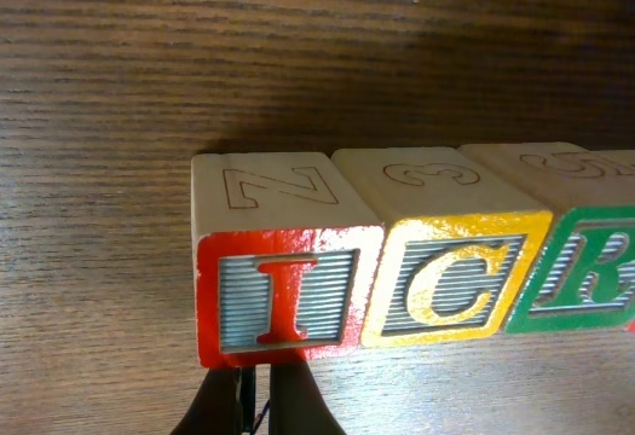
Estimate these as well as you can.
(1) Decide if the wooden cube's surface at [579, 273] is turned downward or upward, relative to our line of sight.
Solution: Downward.
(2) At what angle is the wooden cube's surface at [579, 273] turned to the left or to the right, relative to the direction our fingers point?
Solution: To the right by 8 degrees.
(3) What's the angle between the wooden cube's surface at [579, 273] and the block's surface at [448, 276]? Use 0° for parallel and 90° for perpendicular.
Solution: 2 degrees.
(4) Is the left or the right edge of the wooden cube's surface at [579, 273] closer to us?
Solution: The left edge.
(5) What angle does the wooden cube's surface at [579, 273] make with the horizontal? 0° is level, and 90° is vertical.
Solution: 1 degree.
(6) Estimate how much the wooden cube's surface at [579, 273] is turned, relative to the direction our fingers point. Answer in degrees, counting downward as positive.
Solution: 4
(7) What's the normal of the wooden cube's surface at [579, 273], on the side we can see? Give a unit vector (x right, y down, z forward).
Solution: x=0.29, y=0.49, z=-0.82
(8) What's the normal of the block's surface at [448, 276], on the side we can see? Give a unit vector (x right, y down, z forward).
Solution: x=0.27, y=0.48, z=-0.83
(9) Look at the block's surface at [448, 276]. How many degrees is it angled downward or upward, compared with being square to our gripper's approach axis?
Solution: Downward by 3 degrees.
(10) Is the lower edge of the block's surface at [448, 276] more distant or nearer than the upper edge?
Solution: More distant.
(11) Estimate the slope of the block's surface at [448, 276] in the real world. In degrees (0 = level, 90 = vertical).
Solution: 2 degrees.
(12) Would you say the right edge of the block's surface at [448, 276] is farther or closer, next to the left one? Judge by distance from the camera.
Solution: Farther.
